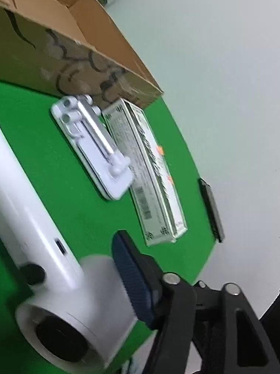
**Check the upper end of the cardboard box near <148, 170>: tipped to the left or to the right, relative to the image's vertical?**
to the left

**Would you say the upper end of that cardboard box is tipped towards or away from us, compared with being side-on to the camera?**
away from us

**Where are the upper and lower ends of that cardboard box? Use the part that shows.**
<119, 99> and <170, 243>

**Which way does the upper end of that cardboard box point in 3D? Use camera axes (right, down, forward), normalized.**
[-0.32, -0.93, 0.16]

